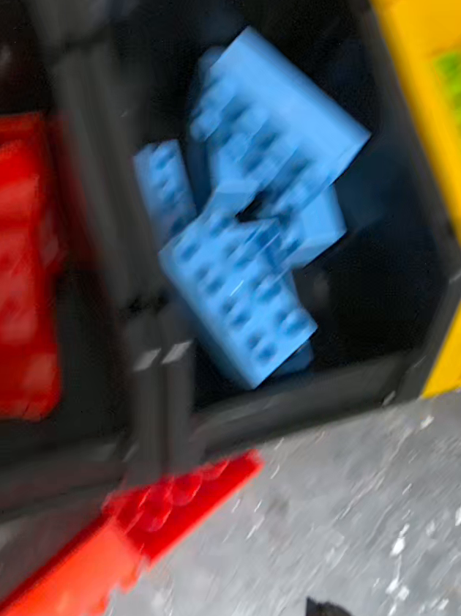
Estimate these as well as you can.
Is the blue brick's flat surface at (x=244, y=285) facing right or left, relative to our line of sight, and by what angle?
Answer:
23° right
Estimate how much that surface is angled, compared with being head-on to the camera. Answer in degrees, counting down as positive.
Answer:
-18
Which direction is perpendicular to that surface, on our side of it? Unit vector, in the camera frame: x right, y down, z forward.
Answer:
(0.35, -0.24, -0.90)
